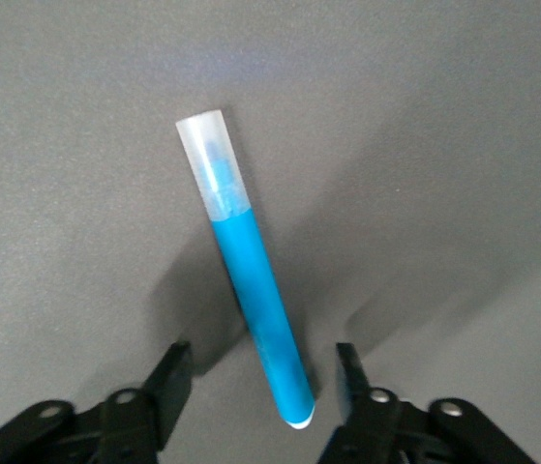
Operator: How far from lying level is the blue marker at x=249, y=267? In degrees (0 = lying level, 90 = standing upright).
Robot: 0°
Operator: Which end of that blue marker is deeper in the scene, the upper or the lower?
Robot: Lower
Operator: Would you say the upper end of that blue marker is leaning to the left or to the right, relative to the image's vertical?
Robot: Left
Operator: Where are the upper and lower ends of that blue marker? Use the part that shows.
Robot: x=197, y=115 and x=303, y=428
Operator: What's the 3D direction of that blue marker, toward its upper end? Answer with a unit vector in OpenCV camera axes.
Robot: x=-0.28, y=-0.91, z=-0.29
